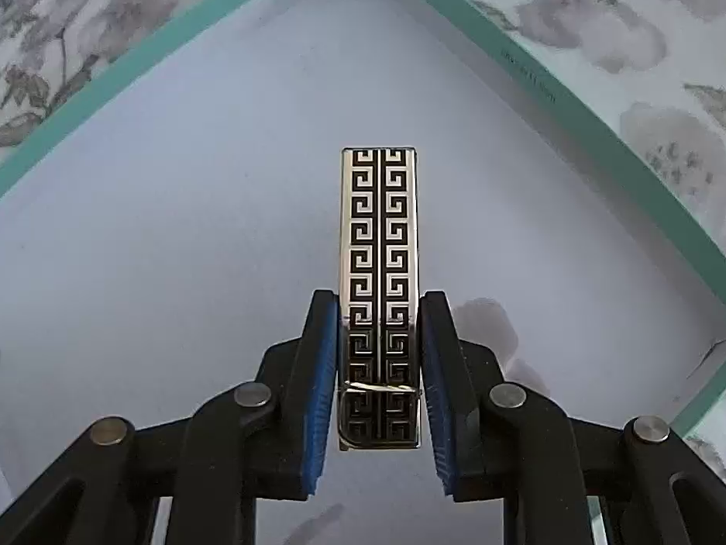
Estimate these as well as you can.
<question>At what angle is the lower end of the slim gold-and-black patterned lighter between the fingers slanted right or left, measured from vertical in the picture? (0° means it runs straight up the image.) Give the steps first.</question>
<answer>Ends: lower (380, 451); upper (379, 146)
Result: 0 deg</answer>
